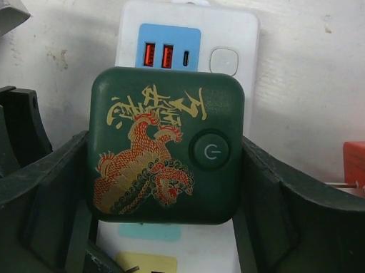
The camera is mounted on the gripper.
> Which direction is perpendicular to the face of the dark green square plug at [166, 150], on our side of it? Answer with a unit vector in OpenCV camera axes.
[0.09, 0.16, -0.98]
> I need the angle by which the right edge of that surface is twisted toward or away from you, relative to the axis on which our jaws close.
Away from me by 3 deg
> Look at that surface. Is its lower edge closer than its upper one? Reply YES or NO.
NO
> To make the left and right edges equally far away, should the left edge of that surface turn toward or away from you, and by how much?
Turn it away from me by 3 deg
